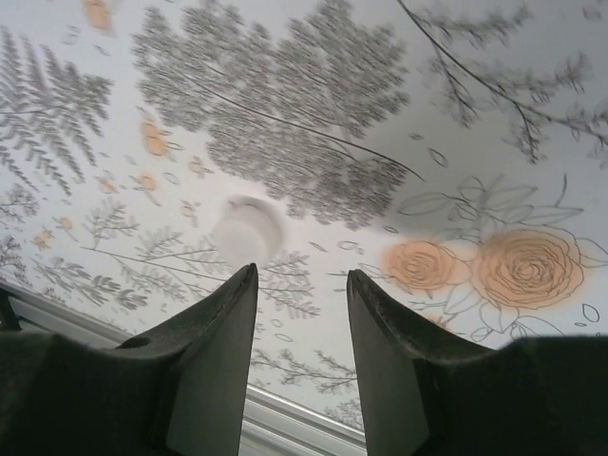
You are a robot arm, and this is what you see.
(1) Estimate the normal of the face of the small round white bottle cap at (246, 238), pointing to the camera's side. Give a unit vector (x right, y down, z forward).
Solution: x=-0.36, y=0.48, z=-0.80
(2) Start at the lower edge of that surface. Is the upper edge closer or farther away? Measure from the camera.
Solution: closer
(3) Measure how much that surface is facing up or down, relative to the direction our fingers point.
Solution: up by 19 degrees
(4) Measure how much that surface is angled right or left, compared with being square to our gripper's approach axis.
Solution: left by 21 degrees
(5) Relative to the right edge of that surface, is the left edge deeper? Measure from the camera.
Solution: yes
